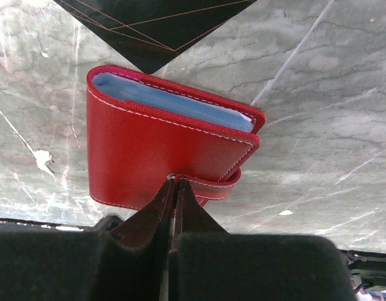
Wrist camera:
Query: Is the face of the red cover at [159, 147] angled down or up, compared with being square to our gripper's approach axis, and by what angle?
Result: down by 2°
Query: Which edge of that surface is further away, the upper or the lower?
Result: lower
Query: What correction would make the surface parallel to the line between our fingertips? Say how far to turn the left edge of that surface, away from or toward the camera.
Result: turn it toward the camera by 5°
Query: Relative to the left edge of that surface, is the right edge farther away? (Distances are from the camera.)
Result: no
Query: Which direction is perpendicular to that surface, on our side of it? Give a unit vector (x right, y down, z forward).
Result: x=-0.08, y=0.79, z=-0.61
